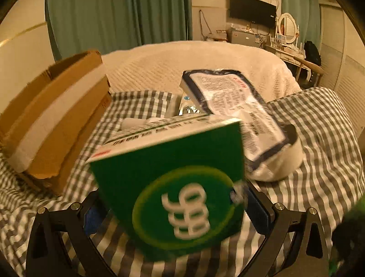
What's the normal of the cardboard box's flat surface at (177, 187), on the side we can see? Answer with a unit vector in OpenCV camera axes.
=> [0.24, 0.17, -0.96]
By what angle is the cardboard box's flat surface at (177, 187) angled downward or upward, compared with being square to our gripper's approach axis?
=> Upward by 6°
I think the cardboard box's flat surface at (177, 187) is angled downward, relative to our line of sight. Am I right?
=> Yes
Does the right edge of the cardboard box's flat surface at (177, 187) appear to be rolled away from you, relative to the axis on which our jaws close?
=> Yes
